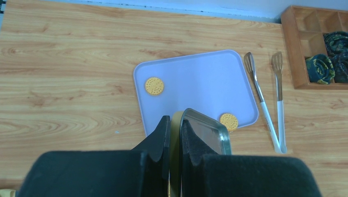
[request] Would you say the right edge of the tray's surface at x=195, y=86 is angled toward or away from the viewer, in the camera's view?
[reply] Away
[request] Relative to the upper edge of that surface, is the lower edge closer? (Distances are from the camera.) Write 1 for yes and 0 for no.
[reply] 1
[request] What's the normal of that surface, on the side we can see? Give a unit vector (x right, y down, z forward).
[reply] x=0.15, y=-0.24, z=-0.96
